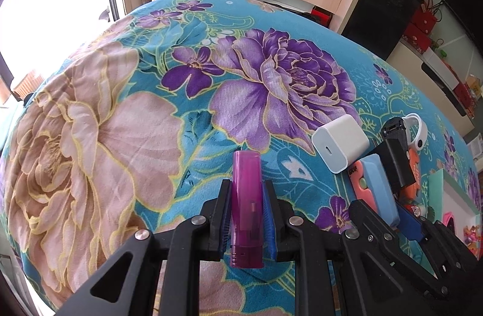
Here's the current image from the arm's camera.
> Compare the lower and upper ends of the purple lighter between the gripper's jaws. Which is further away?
upper
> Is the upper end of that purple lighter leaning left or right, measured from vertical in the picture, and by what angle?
0°
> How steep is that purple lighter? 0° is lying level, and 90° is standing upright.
1°
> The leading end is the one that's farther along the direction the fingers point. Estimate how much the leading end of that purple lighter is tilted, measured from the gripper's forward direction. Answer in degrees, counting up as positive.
45
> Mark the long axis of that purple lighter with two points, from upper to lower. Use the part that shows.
x=247, y=150 and x=246, y=268
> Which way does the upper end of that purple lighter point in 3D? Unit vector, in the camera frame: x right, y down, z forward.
x=0.02, y=-0.92, z=0.40
